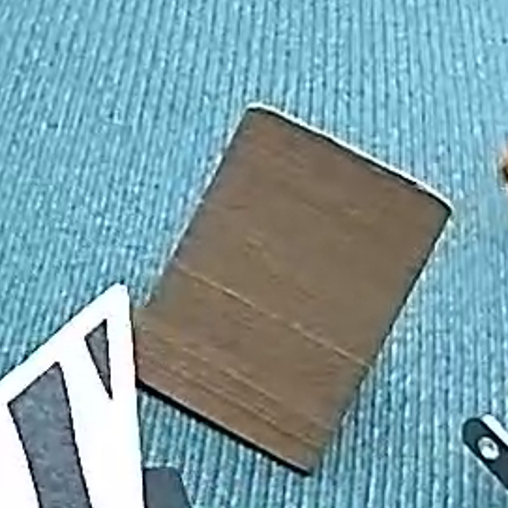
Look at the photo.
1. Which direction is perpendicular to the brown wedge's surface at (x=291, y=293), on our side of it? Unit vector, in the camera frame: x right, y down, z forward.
x=-0.08, y=0.04, z=-1.00
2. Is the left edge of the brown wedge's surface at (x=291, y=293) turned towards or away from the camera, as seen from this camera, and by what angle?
2° away
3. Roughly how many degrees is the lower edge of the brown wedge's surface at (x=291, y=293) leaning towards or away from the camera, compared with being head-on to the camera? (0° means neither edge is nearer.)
4° away
